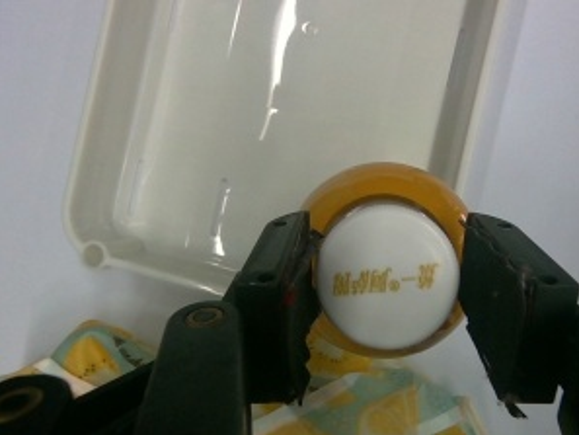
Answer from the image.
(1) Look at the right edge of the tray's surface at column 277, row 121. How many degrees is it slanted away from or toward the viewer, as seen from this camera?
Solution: Toward the viewer by 13°
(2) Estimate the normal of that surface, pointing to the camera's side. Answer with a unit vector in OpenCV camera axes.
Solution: x=-0.20, y=-0.02, z=-0.98
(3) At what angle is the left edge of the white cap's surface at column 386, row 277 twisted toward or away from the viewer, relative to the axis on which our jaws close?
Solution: Away from the viewer by 3°
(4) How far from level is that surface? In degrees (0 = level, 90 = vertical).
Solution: 3°
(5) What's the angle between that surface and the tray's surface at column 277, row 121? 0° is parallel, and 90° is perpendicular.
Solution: 3°
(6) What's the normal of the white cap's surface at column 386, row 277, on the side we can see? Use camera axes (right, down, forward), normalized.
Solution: x=-0.19, y=0.02, z=-0.98
